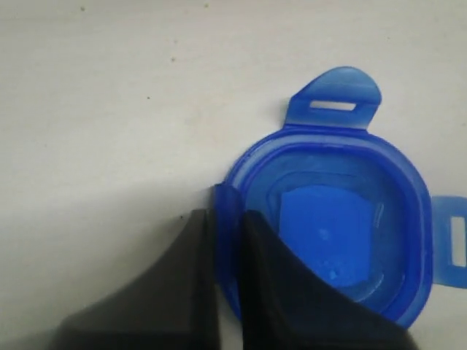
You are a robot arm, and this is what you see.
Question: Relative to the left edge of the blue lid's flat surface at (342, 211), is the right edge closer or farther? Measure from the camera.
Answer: Farther.

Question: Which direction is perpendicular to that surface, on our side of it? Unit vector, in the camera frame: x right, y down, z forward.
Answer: x=0.15, y=-0.05, z=-0.99

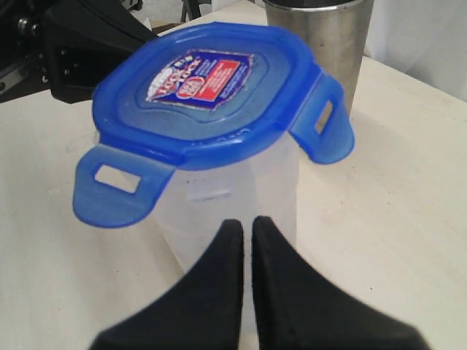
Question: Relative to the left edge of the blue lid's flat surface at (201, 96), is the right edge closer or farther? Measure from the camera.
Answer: Closer.

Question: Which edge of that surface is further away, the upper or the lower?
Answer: Upper.

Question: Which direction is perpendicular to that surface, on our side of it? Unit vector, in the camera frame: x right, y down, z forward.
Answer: x=-0.18, y=-0.62, z=-0.76

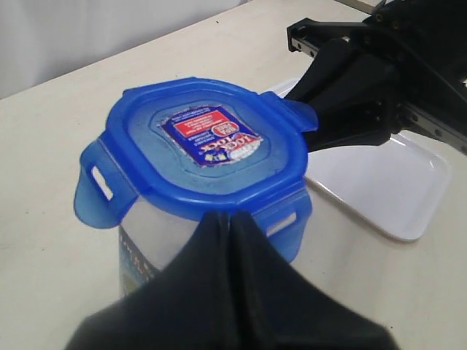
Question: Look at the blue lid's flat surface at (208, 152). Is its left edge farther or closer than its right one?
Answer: Closer.

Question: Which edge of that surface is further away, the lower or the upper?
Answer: Upper.

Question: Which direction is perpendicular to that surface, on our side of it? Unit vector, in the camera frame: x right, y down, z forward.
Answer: x=0.21, y=-0.70, z=-0.68

